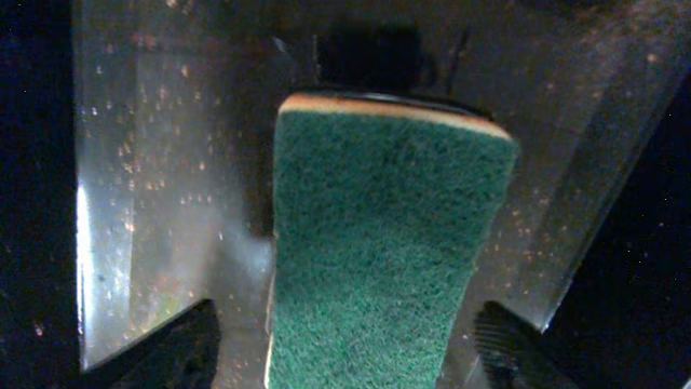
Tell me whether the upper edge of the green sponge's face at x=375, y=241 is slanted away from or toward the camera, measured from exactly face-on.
toward

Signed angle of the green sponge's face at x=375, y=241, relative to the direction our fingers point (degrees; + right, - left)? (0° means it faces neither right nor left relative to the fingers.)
0

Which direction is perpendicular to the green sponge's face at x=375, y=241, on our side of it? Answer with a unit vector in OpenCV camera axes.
(-0.02, 0.33, -0.94)

